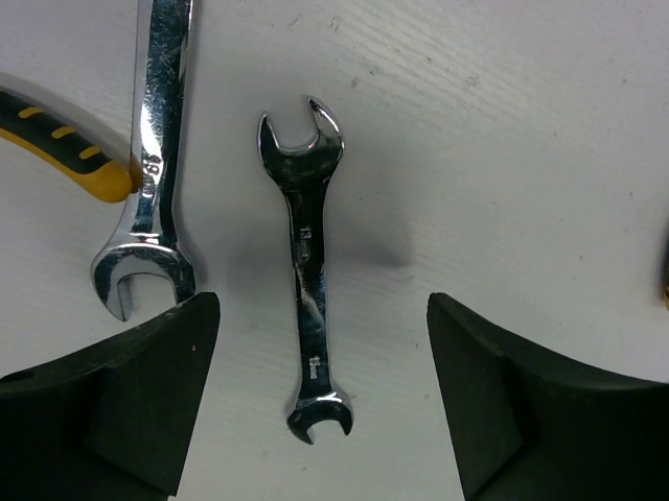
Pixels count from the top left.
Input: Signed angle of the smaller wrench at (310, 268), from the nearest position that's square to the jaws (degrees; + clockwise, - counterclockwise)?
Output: -1
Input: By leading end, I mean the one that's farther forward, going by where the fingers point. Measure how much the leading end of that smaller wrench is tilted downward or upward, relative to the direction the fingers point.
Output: 66 degrees upward.
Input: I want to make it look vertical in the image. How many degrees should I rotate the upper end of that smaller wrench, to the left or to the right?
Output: Turn it 3 degrees to the right.
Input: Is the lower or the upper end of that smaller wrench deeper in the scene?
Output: The lower end.
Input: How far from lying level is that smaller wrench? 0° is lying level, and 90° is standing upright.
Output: 0 degrees.
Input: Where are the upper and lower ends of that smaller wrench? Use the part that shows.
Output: (300, 97) and (320, 442)
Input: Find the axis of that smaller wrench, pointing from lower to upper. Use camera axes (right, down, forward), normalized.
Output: [-0.02, -0.90, -0.43]
